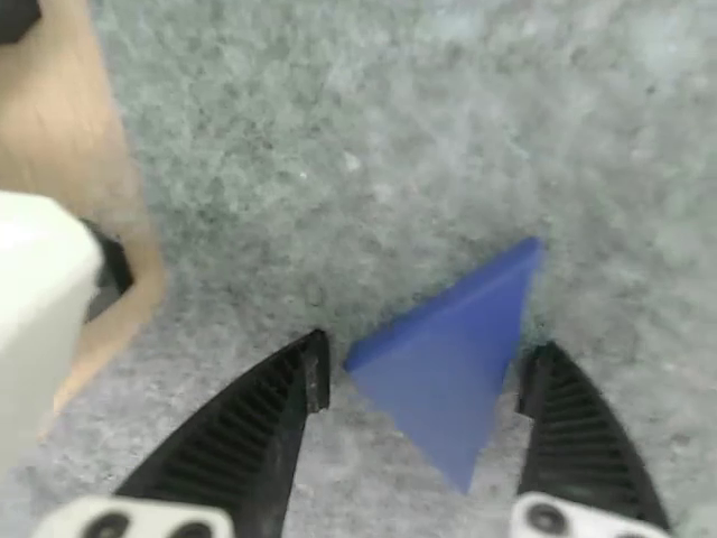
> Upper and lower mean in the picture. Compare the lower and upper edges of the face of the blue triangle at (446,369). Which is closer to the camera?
upper
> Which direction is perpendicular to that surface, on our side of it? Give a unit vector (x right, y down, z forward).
x=-0.01, y=0.44, z=-0.90
